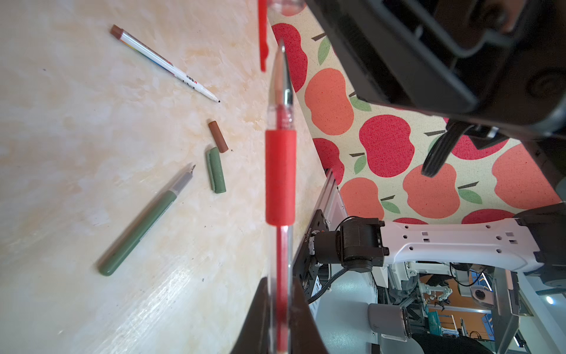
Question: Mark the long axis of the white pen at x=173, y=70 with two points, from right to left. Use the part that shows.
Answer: x=219, y=102 and x=111, y=28

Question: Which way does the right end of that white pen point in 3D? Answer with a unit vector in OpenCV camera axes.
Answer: [0.53, 0.23, 0.82]

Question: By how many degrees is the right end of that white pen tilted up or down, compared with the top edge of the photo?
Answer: 35° down

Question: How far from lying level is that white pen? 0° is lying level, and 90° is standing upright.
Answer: 2°

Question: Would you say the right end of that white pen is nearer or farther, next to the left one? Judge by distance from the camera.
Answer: Farther

